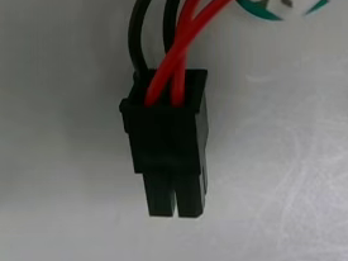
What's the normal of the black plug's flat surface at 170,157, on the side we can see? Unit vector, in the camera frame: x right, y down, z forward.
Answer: x=-0.11, y=0.64, z=-0.76
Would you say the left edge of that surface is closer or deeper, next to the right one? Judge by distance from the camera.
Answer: deeper
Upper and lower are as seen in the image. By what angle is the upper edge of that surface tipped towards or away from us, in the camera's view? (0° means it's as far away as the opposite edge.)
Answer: 43° towards
